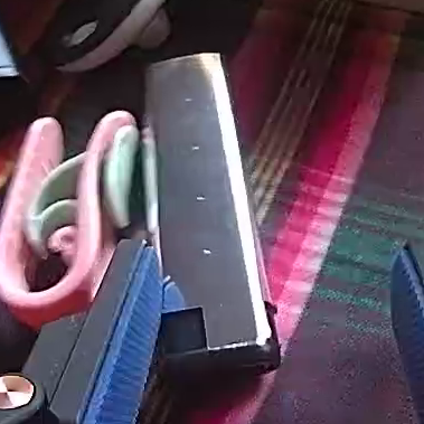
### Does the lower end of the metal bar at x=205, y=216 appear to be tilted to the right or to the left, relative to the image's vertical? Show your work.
Ends: lower x=231, y=376; upper x=182, y=55
Result: Right.

